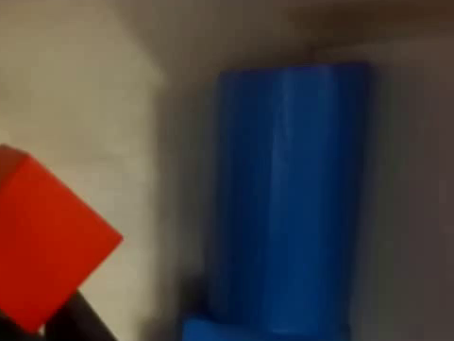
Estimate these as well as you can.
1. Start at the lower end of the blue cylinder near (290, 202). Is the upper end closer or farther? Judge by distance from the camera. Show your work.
Ends: upper (297, 66); lower (283, 334)
Axis, lower to upper (right, down, forward): (0.00, -0.99, -0.13)
Result: Closer
